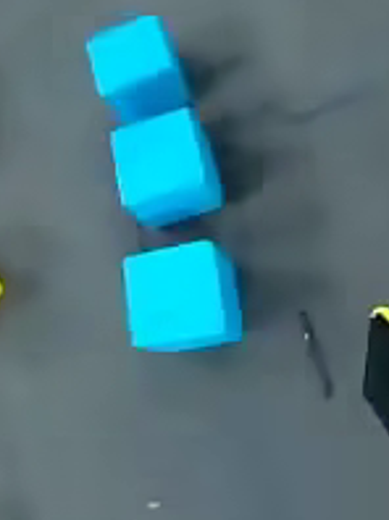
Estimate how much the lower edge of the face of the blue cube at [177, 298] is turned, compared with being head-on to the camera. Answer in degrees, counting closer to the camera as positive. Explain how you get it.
Normal (right, down, forward): [-0.28, -0.19, -0.94]
Result: 8
